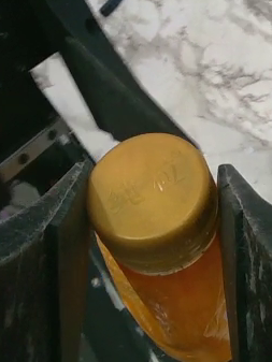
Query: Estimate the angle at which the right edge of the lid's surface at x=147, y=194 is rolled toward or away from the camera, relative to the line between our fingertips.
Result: Toward the camera by 8 degrees
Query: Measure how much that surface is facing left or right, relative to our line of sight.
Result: Left by 14 degrees
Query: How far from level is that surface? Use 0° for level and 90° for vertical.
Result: 24 degrees
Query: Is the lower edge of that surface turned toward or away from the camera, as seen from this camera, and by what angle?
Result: Toward the camera by 29 degrees
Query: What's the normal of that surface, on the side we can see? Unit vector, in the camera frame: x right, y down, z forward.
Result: [-0.24, -0.50, -0.83]
